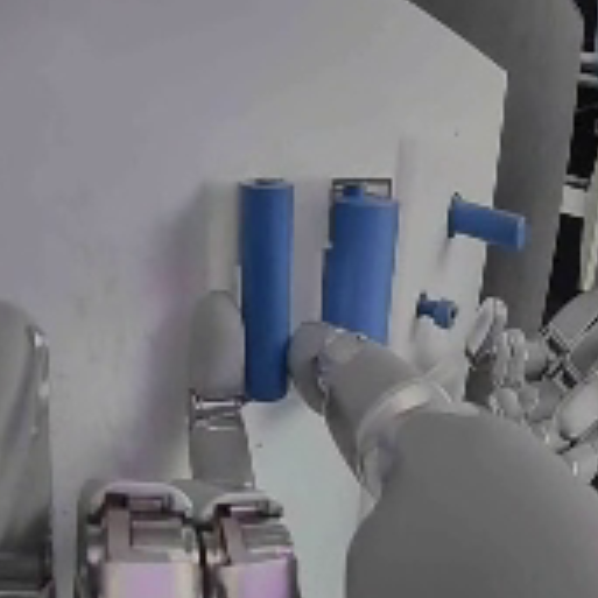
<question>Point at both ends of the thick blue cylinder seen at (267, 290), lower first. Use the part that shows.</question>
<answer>(267, 400) and (267, 179)</answer>
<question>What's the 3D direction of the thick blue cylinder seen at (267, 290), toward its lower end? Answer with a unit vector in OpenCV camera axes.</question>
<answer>x=-0.02, y=0.97, z=0.25</answer>
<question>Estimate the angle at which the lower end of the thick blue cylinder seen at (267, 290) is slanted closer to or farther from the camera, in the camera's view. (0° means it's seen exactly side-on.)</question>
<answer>14 degrees farther from the camera</answer>
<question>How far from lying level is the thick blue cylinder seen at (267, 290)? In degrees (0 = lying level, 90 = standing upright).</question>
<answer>0 degrees</answer>
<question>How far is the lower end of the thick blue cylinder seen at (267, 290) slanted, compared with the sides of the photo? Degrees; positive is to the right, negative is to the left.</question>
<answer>0</answer>
